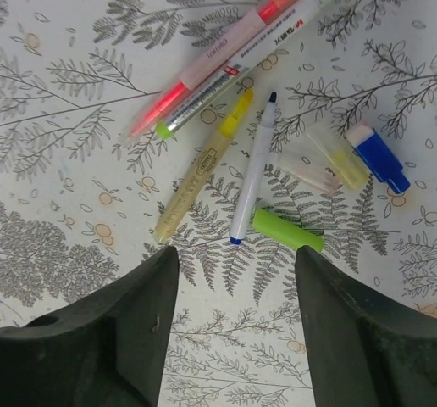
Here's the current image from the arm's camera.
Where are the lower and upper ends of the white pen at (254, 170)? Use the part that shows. (235, 244) and (274, 92)
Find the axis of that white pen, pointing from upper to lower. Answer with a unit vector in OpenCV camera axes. x=-0.20, y=0.88, z=0.43
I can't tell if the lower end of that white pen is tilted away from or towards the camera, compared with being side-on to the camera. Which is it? Away from the camera.
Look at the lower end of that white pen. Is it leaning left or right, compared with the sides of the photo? Left.
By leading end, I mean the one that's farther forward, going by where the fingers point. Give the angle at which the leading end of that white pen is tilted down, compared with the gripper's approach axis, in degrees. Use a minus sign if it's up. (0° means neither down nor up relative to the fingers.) -66
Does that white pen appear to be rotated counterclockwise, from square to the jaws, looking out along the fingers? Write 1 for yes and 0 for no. 0
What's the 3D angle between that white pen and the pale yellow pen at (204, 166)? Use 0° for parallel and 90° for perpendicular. 20°.
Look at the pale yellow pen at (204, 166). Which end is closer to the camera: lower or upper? The upper end.
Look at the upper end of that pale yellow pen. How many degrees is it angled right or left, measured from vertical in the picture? 33° right.
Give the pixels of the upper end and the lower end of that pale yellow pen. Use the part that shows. (253, 90) and (156, 240)
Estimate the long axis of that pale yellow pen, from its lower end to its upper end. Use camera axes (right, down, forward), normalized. x=0.52, y=-0.74, z=-0.43
